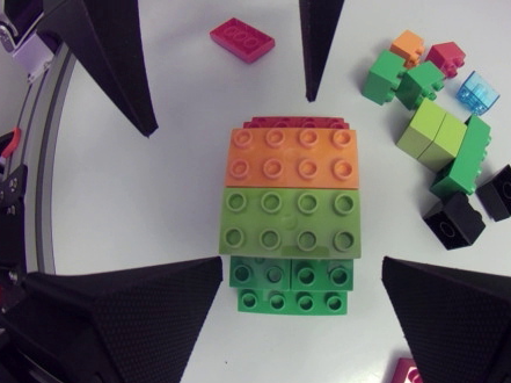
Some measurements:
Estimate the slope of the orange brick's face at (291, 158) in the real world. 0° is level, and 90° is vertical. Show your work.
Normal (right, down, forward): x=-0.18, y=-0.30, z=-0.94
Up: x=-0.18, y=-0.29, z=-0.94
Result: 1°.
